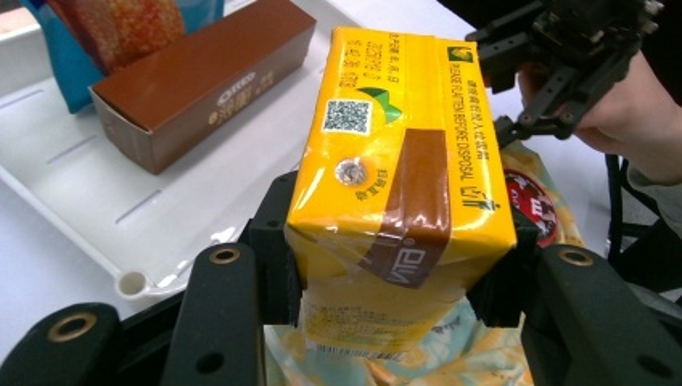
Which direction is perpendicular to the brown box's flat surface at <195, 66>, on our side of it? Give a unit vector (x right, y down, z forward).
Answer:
[0.34, -0.45, -0.82]
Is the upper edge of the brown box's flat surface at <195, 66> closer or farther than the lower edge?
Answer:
farther
